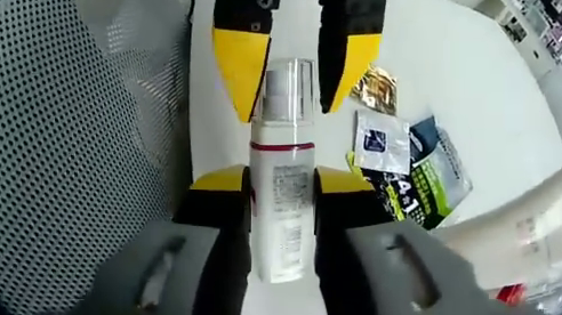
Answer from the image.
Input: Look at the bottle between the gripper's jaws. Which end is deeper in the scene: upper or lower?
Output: Lower.
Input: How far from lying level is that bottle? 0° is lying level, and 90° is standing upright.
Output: 27°.
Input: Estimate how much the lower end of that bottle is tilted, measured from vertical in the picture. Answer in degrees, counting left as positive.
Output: 0
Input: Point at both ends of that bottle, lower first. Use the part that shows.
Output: (283,282) and (283,59)
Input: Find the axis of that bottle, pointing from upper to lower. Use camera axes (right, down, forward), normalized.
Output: [0.00, 0.98, 0.18]
